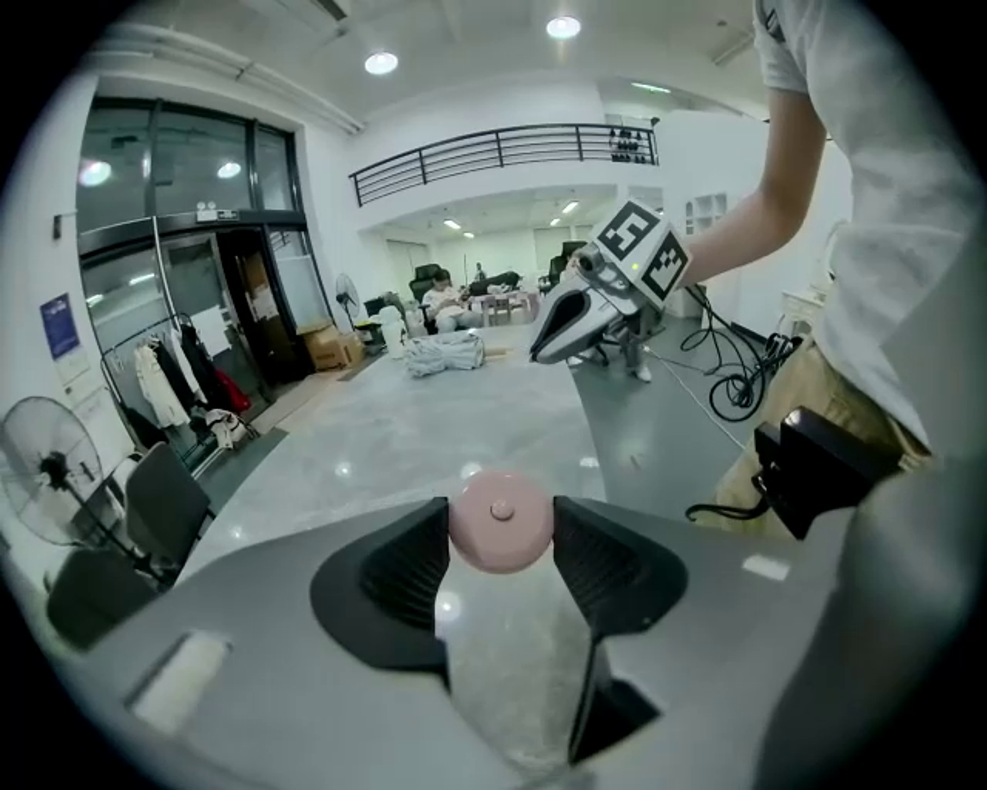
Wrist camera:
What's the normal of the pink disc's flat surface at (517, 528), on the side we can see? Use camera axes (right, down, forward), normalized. x=0.02, y=-0.84, z=-0.54
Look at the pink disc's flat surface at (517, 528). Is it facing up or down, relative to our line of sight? Up
